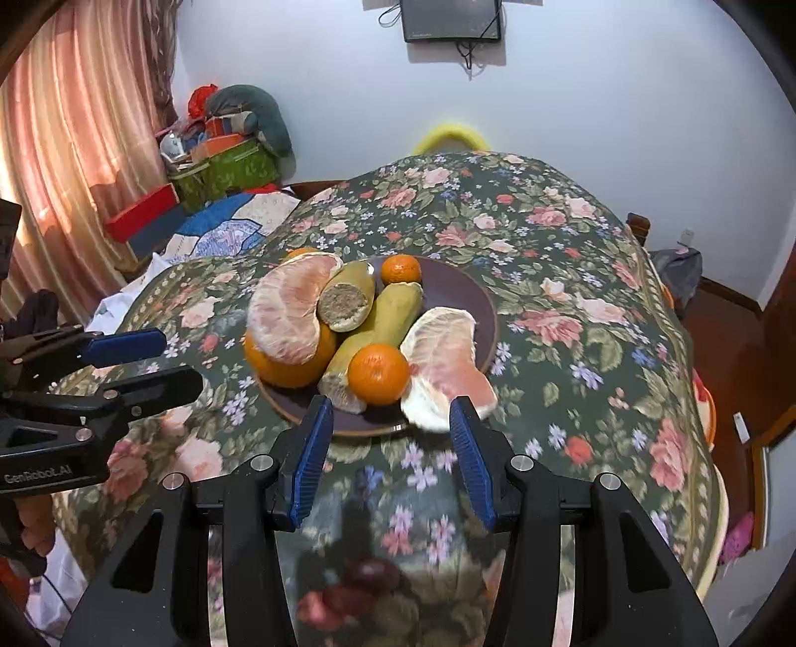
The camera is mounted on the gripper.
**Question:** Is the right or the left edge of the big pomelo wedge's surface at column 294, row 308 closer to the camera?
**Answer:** the left edge

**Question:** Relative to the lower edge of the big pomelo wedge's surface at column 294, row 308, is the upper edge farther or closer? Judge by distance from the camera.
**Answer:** farther

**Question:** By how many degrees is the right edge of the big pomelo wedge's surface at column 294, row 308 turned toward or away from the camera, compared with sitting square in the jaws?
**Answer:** 32° away from the camera

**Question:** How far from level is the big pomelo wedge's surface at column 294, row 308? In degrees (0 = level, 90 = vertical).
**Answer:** 38°

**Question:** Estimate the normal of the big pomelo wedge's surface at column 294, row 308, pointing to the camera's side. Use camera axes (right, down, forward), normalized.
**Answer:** [0.56, -0.53, -0.64]

